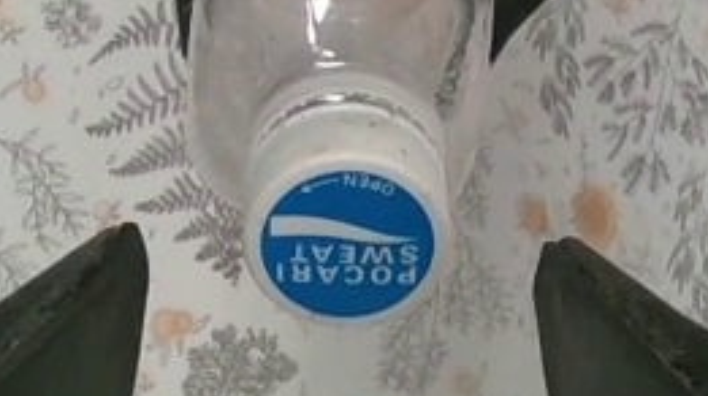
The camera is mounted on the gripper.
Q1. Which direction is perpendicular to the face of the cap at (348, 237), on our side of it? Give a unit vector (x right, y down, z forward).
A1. (0.03, 0.45, -0.89)

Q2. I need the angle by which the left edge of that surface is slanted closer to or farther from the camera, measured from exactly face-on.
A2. Closer by 2 degrees

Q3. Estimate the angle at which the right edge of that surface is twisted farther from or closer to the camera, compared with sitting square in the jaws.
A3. Farther by 2 degrees

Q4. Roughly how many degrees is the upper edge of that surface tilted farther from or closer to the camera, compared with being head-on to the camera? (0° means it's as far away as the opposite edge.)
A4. Closer by 29 degrees

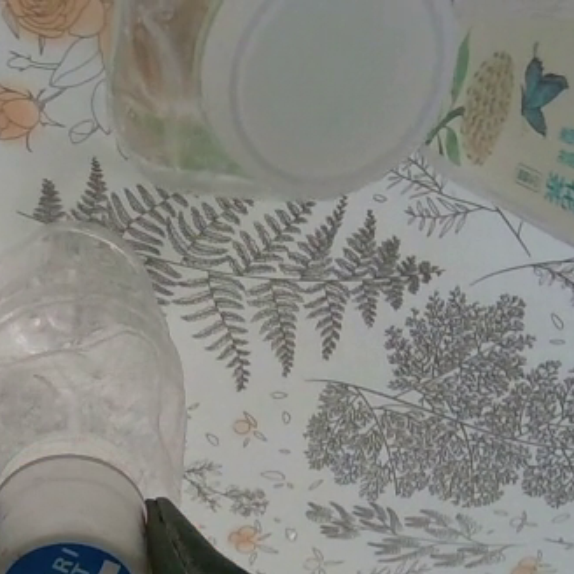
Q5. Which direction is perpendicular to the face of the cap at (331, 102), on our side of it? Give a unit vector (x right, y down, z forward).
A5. (0.24, 0.38, -0.90)

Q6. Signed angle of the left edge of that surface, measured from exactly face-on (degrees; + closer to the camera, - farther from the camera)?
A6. 17

